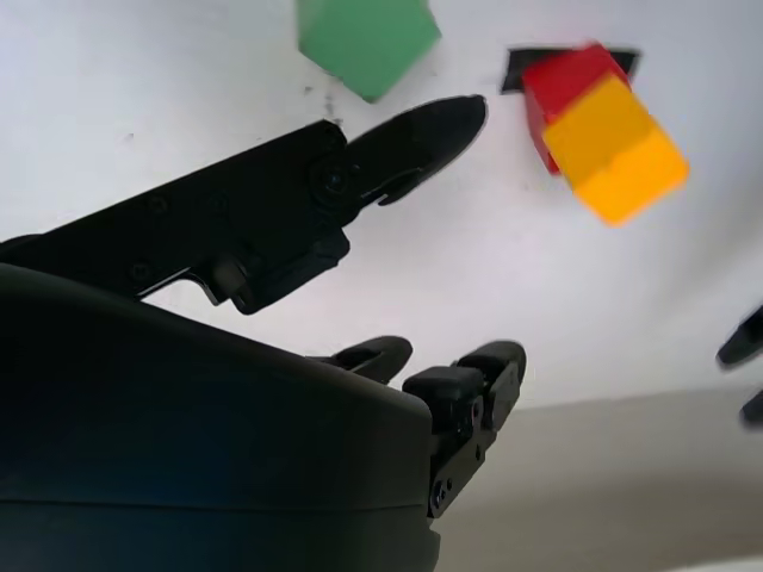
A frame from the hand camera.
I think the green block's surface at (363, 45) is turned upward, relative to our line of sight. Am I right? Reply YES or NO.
NO

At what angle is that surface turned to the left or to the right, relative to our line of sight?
6° right

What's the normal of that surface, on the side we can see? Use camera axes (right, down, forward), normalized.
x=0.12, y=0.82, z=-0.56

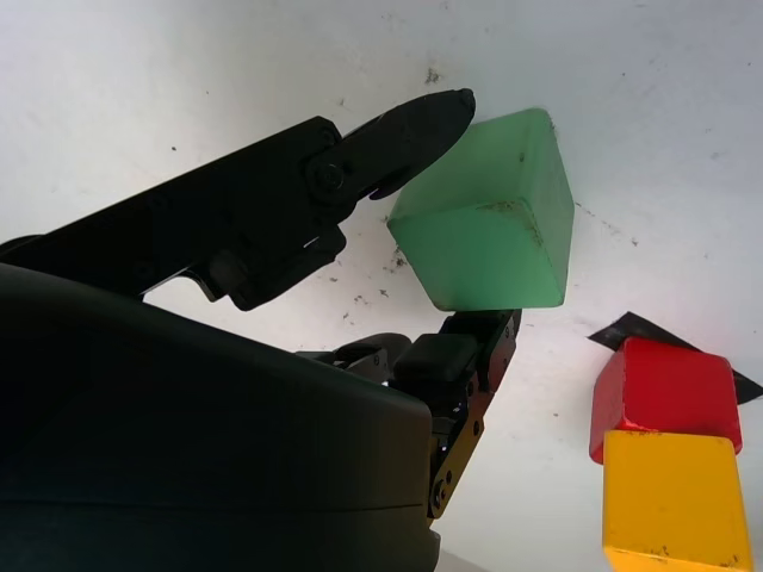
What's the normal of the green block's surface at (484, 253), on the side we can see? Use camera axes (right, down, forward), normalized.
x=-0.34, y=0.73, z=-0.60

